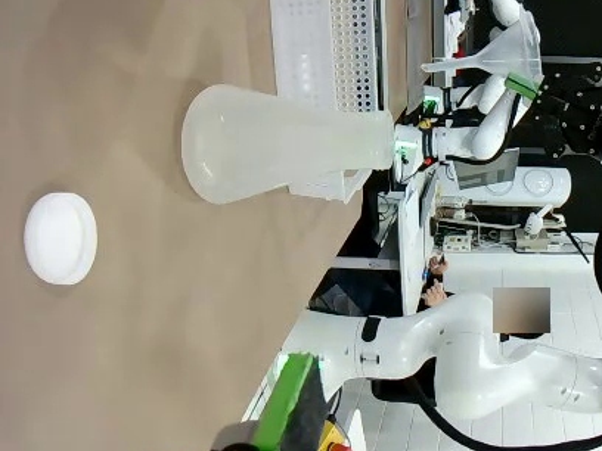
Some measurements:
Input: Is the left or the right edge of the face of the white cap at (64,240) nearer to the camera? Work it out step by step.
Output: Normal (right, down, forward): [0.92, 0.00, -0.38]
Result: Left
